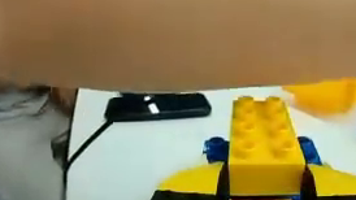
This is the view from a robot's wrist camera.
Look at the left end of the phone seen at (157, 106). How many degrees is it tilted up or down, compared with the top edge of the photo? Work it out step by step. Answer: Ends: left (105, 107); right (210, 104)
Result: down by 2°
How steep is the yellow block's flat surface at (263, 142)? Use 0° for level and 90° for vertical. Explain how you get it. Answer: Normal (right, down, forward): (-0.10, -0.88, -0.46)
Up: (-0.04, -0.93, -0.36)
Result: 7°
